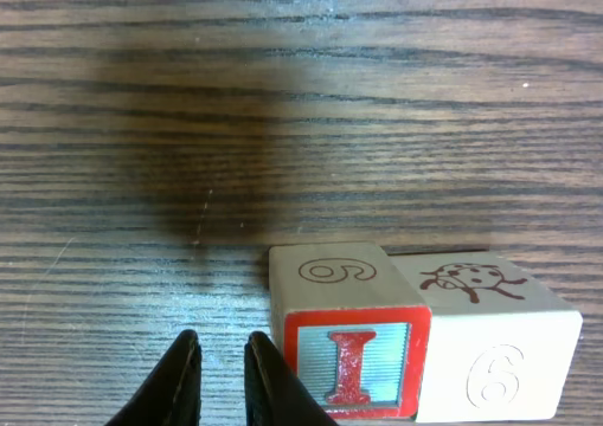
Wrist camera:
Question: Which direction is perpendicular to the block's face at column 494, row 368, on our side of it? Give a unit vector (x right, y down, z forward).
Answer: x=0.17, y=0.30, z=-0.94

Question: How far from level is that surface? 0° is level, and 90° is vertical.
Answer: 2 degrees

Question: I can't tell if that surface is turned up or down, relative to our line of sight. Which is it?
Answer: down

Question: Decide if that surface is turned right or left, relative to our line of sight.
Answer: right

